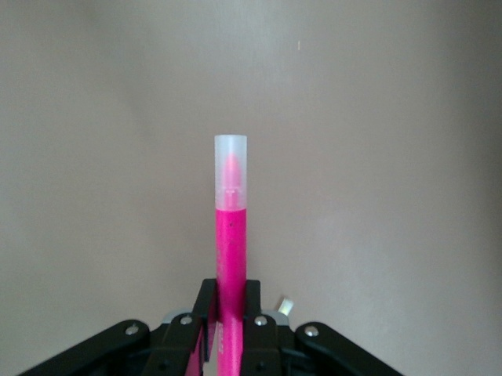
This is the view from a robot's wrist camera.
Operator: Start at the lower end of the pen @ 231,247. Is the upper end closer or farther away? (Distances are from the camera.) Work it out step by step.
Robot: Ends: upper 231,135; lower 232,375
Axis, lower to upper (right, down, forward): (0.00, -1.00, -0.09)
Result: closer
